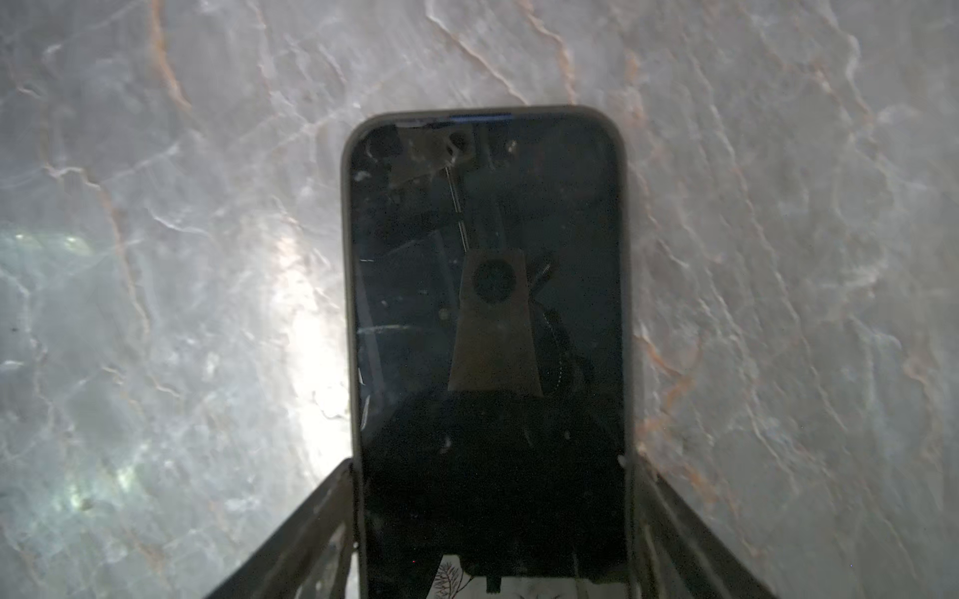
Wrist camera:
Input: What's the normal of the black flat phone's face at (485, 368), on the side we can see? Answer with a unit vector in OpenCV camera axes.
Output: (-0.01, 0.04, -1.00)
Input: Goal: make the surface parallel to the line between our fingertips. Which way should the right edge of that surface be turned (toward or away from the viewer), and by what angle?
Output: turn it toward the viewer by 1°
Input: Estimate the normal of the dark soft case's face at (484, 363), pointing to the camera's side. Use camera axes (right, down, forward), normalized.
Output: (-0.01, 0.04, -1.00)
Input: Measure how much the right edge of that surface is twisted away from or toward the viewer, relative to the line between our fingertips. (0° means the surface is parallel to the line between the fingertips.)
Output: away by 1°
